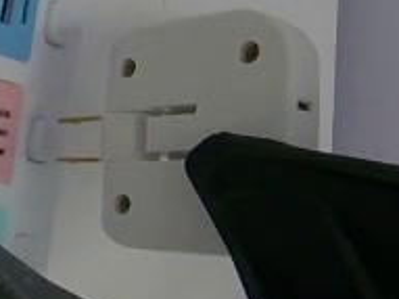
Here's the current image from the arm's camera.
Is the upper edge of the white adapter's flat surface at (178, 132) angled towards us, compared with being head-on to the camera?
No
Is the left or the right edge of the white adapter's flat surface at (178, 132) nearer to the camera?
The right edge
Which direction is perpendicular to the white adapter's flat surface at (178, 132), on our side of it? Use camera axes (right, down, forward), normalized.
[-0.52, -0.15, -0.84]
